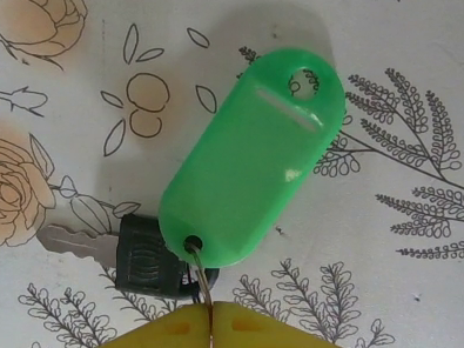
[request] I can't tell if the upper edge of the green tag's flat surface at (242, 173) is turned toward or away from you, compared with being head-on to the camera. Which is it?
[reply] toward
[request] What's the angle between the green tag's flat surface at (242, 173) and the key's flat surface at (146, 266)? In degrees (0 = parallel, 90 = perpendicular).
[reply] 2 degrees
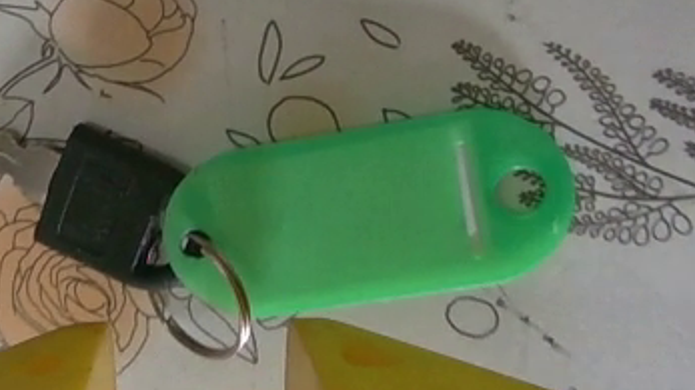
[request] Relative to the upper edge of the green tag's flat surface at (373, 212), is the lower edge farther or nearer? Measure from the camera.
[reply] farther
